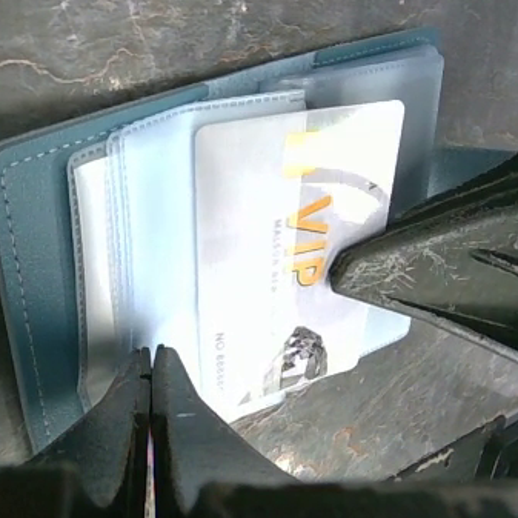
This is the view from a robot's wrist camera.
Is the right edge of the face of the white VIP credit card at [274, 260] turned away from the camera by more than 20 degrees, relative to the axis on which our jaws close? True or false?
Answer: true
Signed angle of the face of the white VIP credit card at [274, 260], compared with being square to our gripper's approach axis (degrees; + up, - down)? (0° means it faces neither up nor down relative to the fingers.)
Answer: 22
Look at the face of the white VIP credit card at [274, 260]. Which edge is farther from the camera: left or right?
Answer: right
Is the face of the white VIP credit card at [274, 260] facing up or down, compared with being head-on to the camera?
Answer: down
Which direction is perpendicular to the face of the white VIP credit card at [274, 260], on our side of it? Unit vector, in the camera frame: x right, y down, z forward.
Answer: x=0.61, y=0.36, z=-0.70
